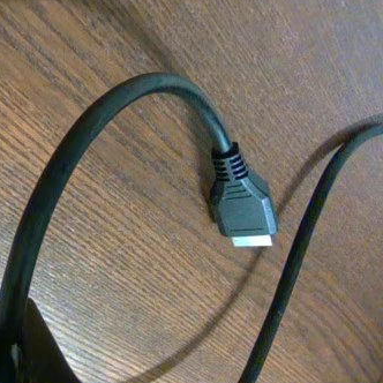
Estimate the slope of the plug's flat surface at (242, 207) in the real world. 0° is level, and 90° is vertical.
44°.
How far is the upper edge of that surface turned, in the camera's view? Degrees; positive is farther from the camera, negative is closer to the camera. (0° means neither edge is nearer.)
-35
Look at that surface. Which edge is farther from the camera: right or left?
Right.
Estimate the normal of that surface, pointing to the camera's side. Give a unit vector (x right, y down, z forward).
(0.11, 0.54, -0.84)
